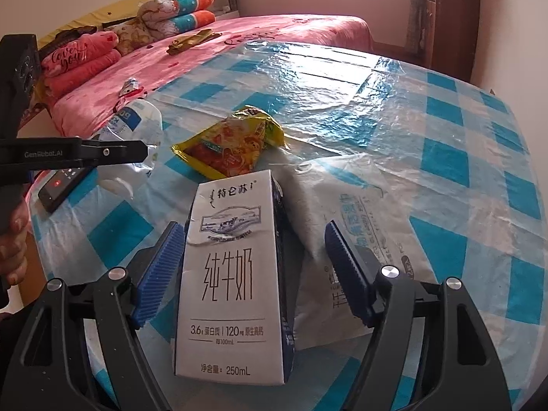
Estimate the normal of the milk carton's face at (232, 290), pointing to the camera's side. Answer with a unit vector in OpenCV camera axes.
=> x=-0.23, y=-0.57, z=-0.79
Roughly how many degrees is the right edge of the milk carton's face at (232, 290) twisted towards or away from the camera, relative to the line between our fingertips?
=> Towards the camera by 16 degrees.
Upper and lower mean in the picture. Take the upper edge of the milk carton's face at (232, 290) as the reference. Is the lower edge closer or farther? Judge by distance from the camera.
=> Closer.
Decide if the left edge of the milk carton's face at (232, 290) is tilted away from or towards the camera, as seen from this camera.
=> Away from the camera.
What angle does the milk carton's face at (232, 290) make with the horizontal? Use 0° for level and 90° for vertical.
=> 8 degrees.
